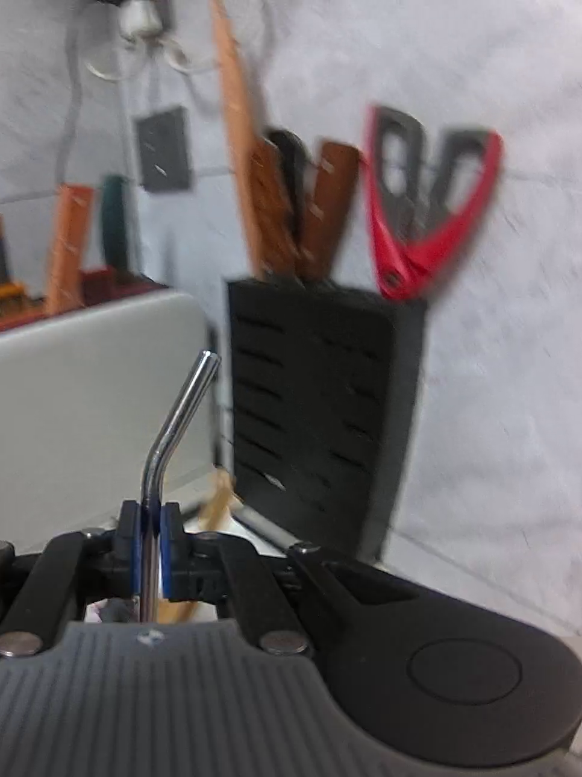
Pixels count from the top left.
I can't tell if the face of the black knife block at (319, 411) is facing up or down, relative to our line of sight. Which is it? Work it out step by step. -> Normal (right, down, forward): x=-0.63, y=0.30, z=-0.72
Result: Down
